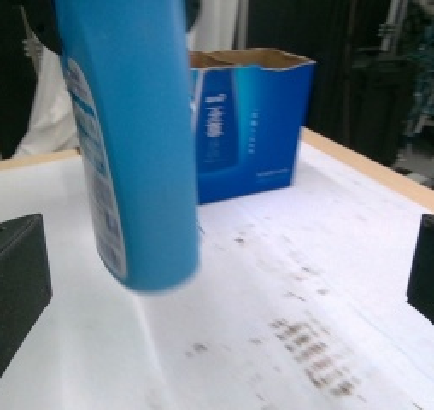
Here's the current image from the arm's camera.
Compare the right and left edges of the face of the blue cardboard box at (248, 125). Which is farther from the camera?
the right edge
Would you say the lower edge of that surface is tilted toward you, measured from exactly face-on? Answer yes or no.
no
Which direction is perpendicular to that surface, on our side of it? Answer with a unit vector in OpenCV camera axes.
x=0.40, y=0.51, z=-0.76
